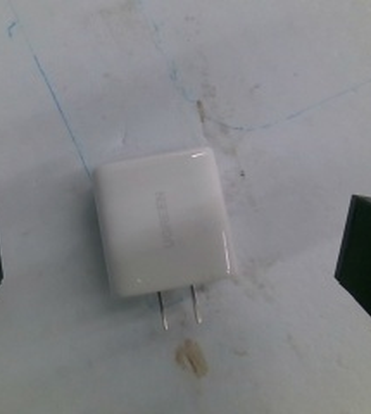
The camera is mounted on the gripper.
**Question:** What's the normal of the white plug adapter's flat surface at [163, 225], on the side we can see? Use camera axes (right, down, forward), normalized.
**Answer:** (0.08, -0.12, -0.99)

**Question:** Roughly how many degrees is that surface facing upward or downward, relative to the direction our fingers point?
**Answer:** 25 degrees up

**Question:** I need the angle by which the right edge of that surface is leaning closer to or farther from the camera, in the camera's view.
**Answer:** 1 degree farther

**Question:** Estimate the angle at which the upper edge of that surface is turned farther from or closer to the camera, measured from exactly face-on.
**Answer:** 4 degrees farther

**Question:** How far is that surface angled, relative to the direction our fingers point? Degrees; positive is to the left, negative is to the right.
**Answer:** 3

